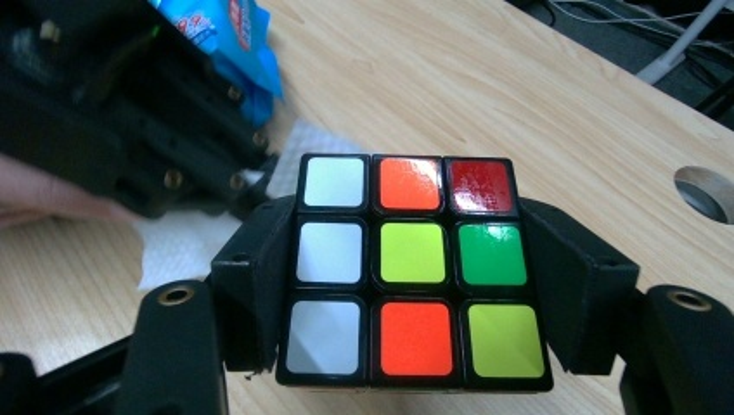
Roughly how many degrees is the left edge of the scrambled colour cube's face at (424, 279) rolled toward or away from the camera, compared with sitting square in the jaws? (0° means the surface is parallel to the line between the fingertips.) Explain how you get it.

Normal (right, down, forward): x=0.02, y=-0.47, z=-0.88
Line between the fingertips: x=1.00, y=0.01, z=0.01
Result: toward by 1 degree

